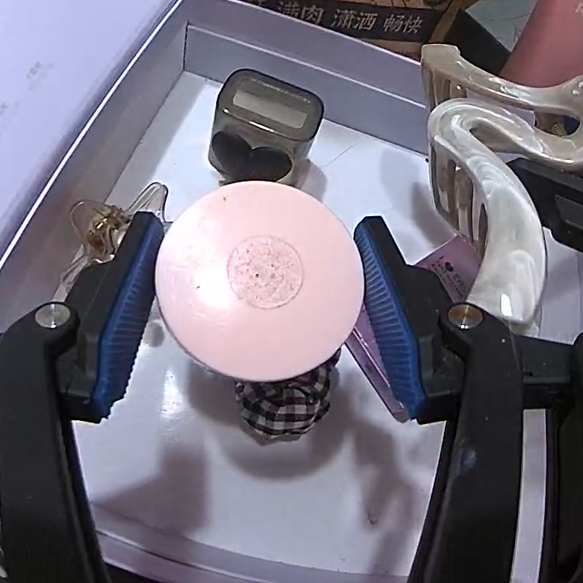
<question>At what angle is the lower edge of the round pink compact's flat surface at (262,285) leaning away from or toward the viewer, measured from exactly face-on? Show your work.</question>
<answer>Normal (right, down, forward): [0.19, -0.21, -0.96]
Result: 13 deg toward</answer>
